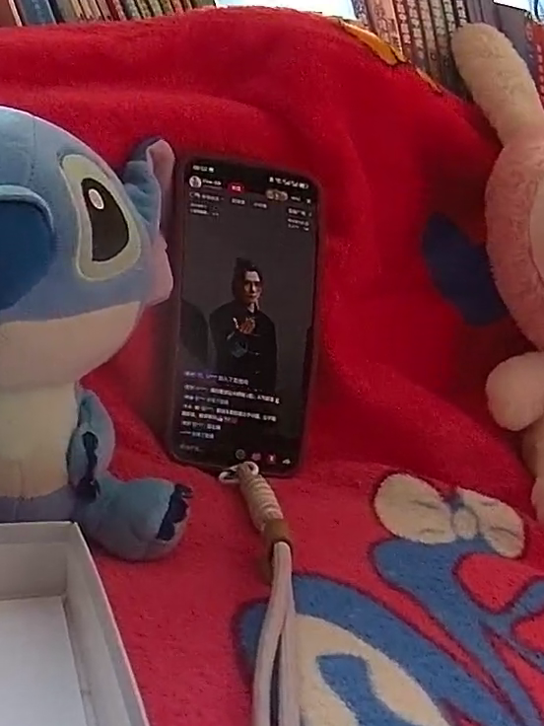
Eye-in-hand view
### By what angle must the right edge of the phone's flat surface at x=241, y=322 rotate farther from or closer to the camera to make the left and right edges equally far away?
Turn it closer to the camera by 13 deg

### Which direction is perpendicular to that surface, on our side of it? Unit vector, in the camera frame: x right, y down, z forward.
[0.27, 0.09, -0.96]

